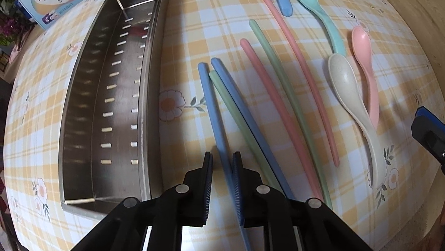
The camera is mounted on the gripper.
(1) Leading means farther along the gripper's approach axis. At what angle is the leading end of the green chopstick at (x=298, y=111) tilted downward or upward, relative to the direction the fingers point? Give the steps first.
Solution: Ends: upper (x=250, y=19); lower (x=329, y=209)
Axis, lower to upper (right, down, forward): [-0.28, -0.93, 0.25]
Fingers: [-0.02, -0.34, 0.94]
Result: 55° up.
